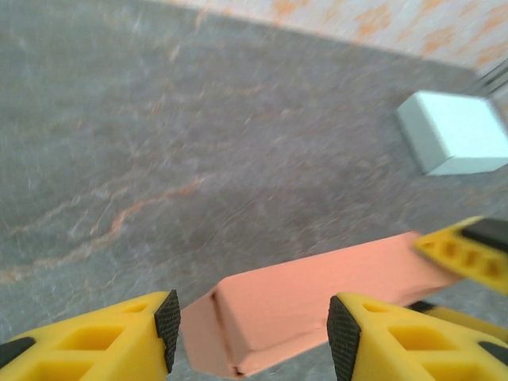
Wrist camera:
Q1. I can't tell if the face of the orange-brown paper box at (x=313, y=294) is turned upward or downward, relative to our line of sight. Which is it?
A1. Up.

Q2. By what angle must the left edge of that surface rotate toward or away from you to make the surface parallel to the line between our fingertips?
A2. Turn it 15° away from me.

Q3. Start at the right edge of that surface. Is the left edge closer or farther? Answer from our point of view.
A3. Closer.

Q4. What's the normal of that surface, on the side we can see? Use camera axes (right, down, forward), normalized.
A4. (0.23, -0.77, -0.59)

